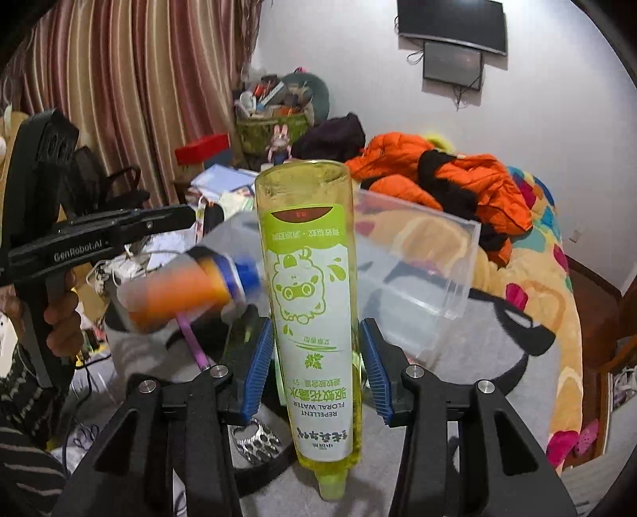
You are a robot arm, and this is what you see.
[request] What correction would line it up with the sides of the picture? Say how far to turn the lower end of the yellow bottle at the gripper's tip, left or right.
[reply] Turn it 6 deg left.
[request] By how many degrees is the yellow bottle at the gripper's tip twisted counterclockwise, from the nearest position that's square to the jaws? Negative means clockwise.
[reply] 6
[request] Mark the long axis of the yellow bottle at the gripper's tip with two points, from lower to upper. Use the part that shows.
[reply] (x=335, y=499) and (x=299, y=161)
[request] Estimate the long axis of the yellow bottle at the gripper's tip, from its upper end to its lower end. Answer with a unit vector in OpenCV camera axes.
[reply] (0.10, 0.99, 0.02)
